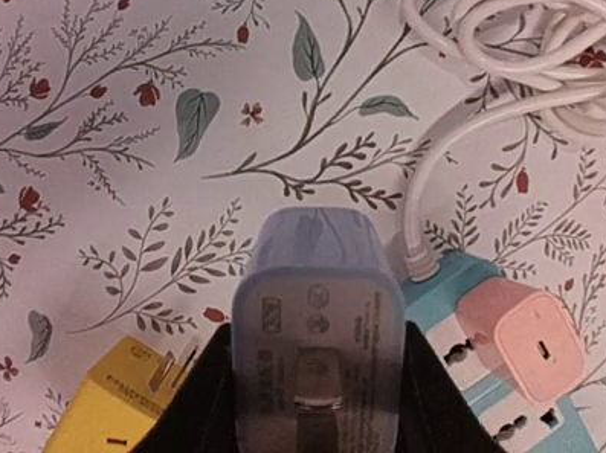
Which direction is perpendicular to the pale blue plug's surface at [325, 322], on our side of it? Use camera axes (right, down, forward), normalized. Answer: x=-0.01, y=0.21, z=-0.98
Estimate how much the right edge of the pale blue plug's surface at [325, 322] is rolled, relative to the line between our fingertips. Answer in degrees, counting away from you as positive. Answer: 1
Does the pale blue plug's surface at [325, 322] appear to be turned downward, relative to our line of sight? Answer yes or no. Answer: Yes
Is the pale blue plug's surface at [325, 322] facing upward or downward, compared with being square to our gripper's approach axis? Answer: Upward
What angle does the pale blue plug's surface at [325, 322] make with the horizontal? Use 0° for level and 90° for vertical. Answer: 9 degrees
